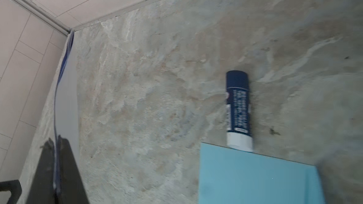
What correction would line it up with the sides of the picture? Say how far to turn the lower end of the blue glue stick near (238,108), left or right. Turn it 2 degrees left
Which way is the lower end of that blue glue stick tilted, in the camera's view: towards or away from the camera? Towards the camera
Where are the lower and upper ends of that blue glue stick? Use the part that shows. (239,150) and (236,70)
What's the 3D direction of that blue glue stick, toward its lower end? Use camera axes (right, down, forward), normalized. [-0.13, 0.95, -0.30]
